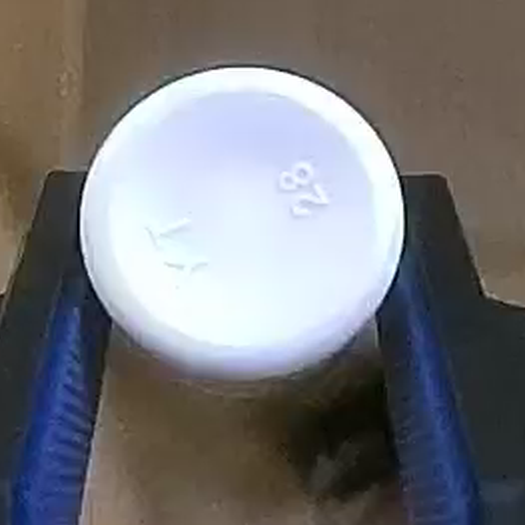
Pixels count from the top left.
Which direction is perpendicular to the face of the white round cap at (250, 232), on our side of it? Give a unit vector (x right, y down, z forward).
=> [0.03, -0.18, -0.98]
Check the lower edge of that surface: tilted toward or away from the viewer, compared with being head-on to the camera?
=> Toward
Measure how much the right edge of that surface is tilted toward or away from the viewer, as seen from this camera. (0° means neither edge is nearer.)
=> 1 deg away
